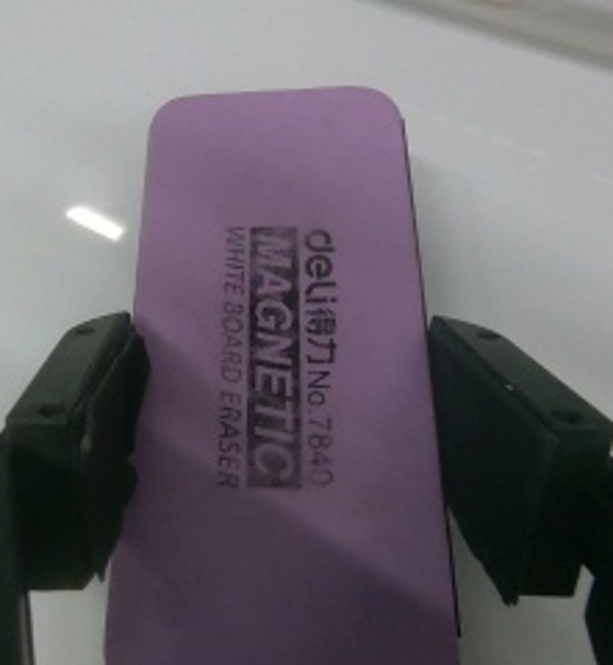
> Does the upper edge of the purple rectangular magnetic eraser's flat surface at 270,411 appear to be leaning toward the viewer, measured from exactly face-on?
No
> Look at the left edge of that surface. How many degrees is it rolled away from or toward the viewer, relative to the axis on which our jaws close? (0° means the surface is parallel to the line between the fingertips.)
Away from the viewer by 6°
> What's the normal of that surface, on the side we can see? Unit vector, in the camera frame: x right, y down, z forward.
[0.03, -0.33, -0.94]
